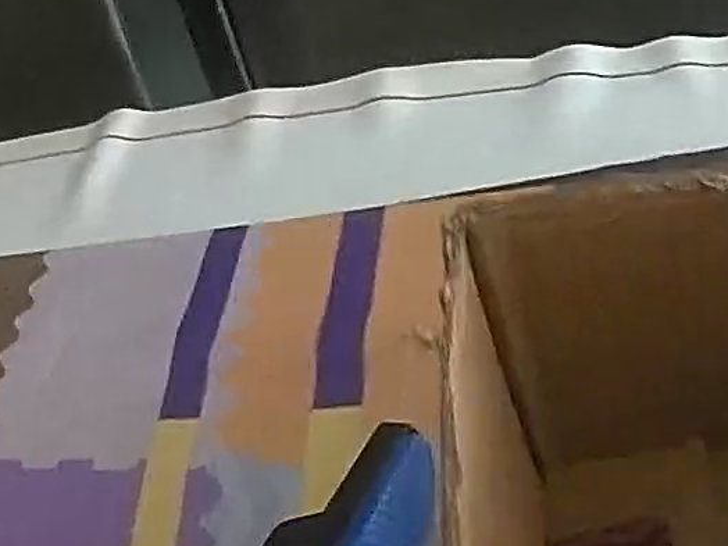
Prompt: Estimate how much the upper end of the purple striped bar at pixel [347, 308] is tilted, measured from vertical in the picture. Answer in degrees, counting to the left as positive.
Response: -10

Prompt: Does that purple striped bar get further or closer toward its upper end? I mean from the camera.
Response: further

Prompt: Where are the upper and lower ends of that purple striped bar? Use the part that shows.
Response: [366, 207] and [331, 410]

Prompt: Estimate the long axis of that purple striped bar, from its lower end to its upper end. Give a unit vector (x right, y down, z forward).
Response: [0.13, -0.72, 0.68]

